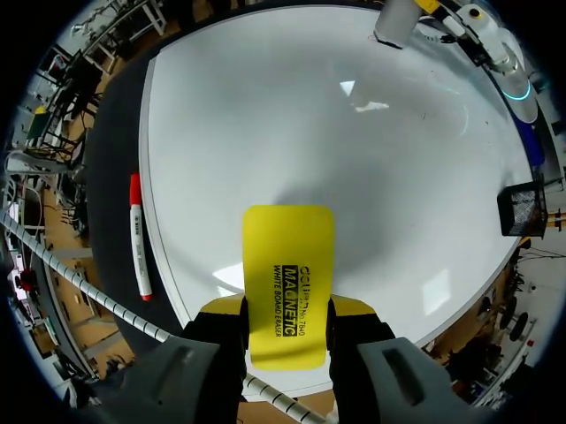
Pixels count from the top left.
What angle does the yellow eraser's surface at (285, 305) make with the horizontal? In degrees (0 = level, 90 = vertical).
5°
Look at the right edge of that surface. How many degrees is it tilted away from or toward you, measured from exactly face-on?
3° away
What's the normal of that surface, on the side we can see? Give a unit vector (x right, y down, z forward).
[0.03, -0.06, -1.00]
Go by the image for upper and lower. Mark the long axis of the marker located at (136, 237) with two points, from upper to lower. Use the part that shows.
(137, 173) and (147, 300)
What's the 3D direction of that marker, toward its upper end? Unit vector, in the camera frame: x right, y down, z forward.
[-0.11, -0.99, 0.10]
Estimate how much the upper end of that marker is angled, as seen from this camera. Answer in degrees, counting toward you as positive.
-2
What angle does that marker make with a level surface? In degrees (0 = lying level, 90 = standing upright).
1°
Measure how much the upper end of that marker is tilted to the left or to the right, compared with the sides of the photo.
5° left
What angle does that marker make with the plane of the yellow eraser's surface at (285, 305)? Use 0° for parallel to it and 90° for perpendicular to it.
2°
